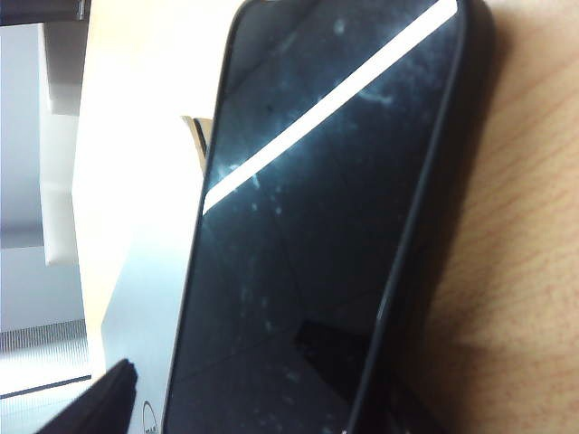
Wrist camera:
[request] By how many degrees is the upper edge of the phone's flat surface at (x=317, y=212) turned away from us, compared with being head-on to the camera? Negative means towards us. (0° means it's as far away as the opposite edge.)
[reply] 2
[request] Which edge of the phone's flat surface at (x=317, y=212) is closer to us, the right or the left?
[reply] The right edge
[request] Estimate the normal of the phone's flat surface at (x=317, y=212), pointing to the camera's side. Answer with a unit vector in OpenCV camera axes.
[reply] [-0.77, -0.01, -0.64]
